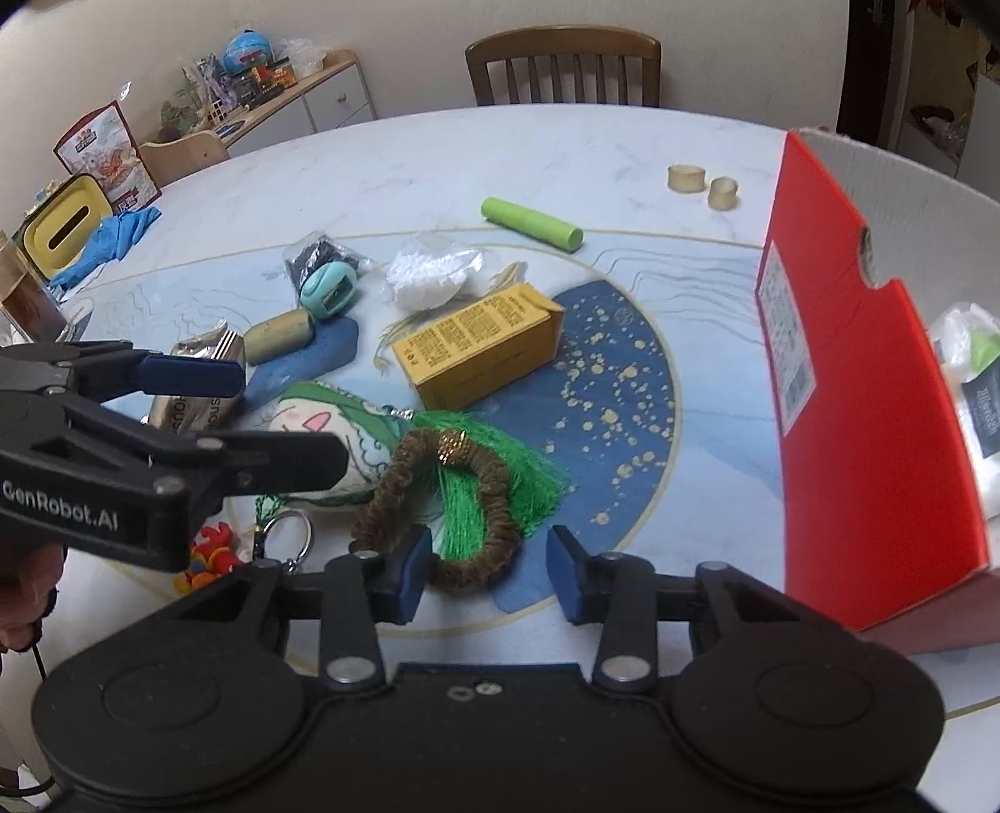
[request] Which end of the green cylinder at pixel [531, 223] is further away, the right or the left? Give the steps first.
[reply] Ends: right [581, 243]; left [481, 205]
Axis, left to right (right, down, forward): x=0.70, y=0.51, z=-0.49
Result: the left end
